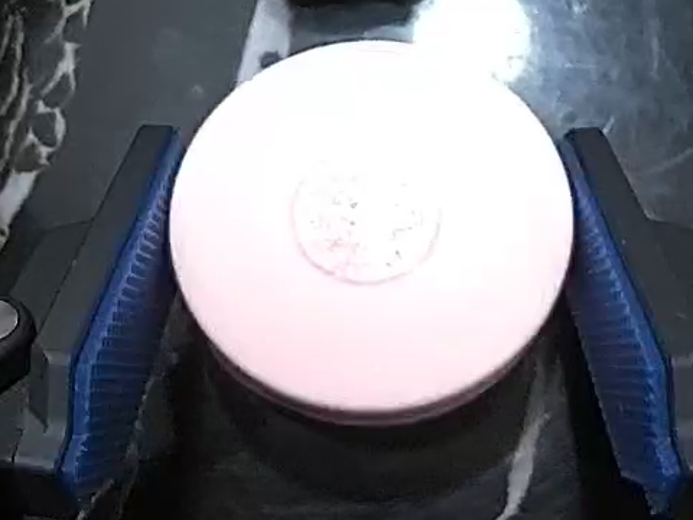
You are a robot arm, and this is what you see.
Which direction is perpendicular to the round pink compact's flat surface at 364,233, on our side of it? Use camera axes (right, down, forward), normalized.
x=-0.08, y=-0.28, z=-0.96
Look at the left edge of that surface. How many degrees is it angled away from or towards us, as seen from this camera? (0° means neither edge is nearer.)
Away by 4°
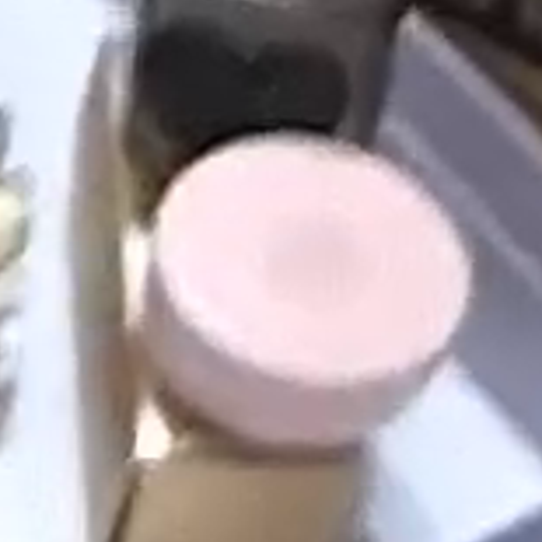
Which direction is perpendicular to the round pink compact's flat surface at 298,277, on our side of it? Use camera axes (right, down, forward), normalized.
x=0.19, y=-0.64, z=-0.75
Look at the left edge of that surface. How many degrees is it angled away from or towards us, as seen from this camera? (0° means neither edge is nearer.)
Towards by 15°
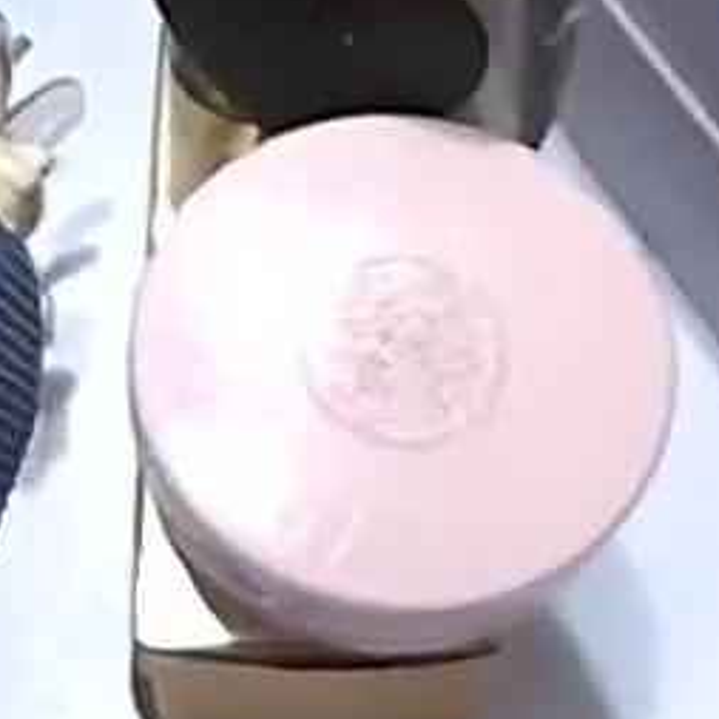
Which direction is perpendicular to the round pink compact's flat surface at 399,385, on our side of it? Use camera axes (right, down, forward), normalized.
x=0.04, y=-0.36, z=-0.93
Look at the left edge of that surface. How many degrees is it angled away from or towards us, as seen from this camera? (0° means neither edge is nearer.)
Towards by 4°
